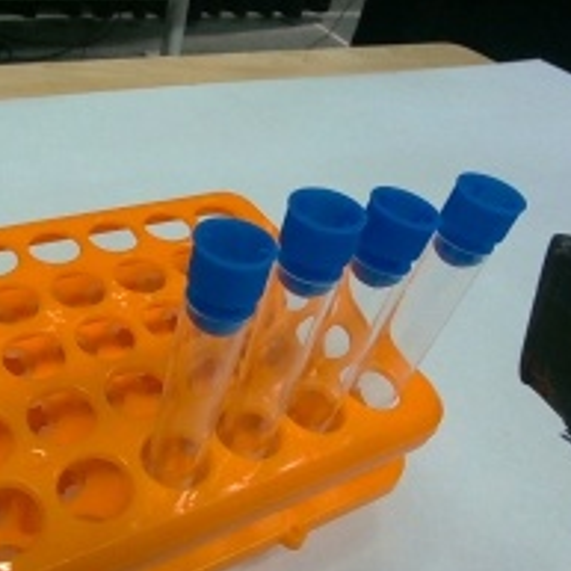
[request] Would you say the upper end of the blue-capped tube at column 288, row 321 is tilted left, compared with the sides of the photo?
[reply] No
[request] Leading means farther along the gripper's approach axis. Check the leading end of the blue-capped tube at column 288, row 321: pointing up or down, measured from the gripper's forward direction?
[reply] Down
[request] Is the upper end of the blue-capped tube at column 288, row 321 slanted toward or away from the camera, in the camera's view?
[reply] Toward
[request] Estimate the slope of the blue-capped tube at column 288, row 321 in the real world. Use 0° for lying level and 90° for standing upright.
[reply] 89°
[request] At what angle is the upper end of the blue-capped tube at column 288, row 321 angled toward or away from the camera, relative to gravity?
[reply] 0°
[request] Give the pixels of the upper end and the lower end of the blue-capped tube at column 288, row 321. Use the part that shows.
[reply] column 334, row 191 and column 240, row 454
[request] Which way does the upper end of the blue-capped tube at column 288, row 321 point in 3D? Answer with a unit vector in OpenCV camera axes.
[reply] [0.25, -0.75, -0.61]
